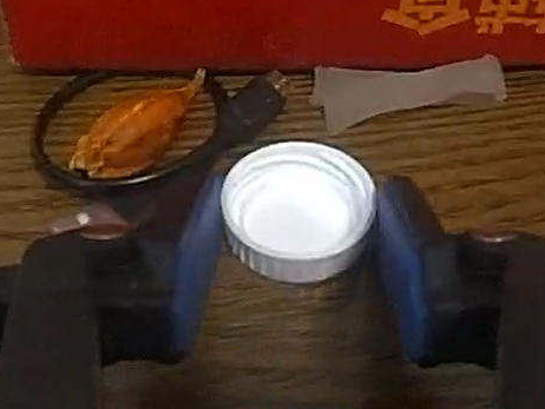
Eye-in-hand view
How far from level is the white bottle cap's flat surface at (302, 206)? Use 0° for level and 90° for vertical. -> 11 deg.
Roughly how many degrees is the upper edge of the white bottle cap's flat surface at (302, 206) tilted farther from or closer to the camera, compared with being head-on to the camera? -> 30 deg farther.
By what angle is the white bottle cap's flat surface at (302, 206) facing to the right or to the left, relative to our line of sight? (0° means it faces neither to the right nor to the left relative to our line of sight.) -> 5 deg right.
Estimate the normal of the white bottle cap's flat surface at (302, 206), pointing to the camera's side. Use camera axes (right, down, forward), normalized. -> x=0.05, y=-0.51, z=-0.86
